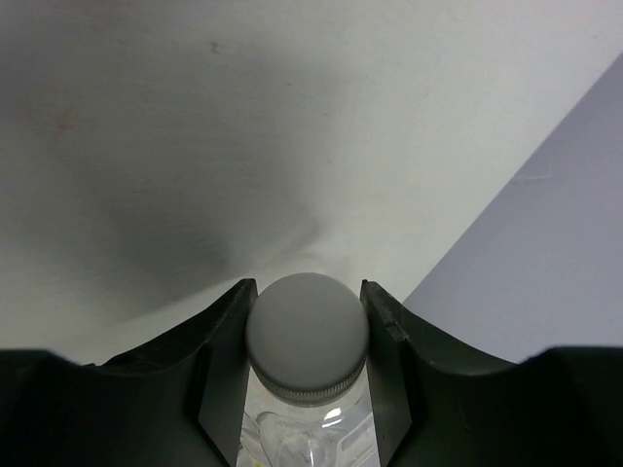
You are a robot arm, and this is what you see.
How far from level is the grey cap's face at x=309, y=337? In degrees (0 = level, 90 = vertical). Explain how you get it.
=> Normal (right, down, forward): [0.03, -0.60, -0.80]
Up: [0.60, 0.67, -0.44]
Result: 88°
